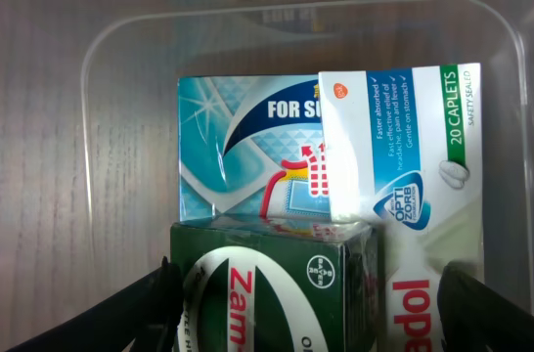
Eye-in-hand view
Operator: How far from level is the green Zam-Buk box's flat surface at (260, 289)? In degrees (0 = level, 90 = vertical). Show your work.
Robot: Normal (right, down, forward): x=-0.52, y=0.07, z=-0.85
Up: x=-0.14, y=0.05, z=-0.99
Result: 23 degrees.
